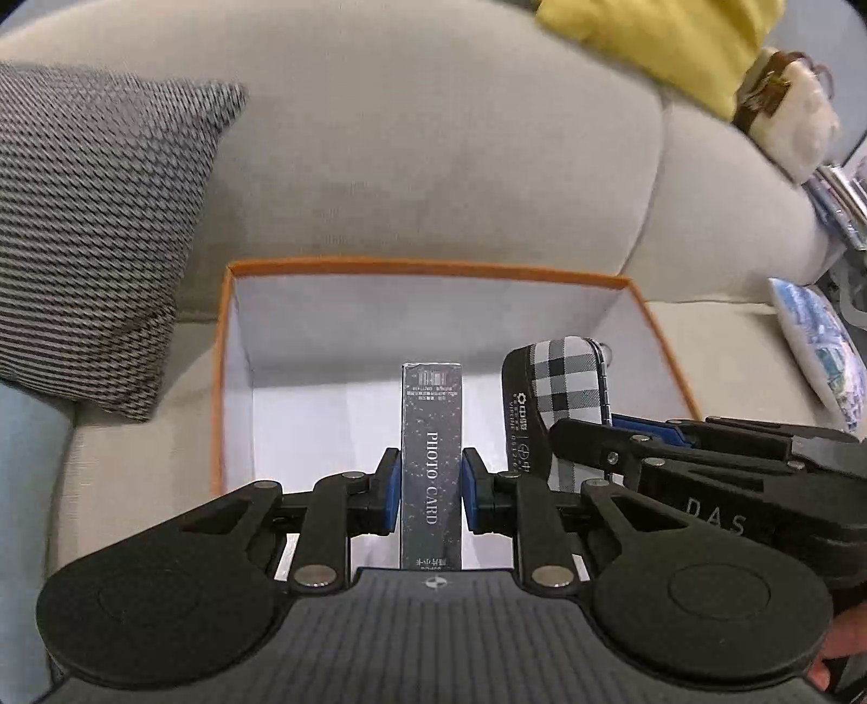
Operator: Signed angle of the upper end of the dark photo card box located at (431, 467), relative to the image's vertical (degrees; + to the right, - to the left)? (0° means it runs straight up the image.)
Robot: 0
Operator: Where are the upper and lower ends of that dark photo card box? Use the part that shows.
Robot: (430, 362) and (432, 572)
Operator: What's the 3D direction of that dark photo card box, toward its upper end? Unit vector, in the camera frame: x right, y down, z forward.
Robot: [-0.01, -0.99, 0.14]
